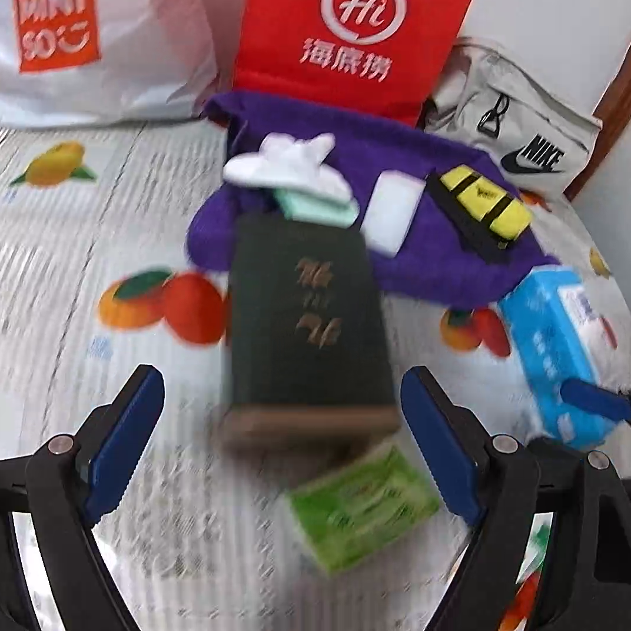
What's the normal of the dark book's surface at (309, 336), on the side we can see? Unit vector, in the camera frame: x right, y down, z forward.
(0.29, -0.48, -0.83)
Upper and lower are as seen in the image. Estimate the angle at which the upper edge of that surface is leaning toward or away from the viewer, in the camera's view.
26 deg away
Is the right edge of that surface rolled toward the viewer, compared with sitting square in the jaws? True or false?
false
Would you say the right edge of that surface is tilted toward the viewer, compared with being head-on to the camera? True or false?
false
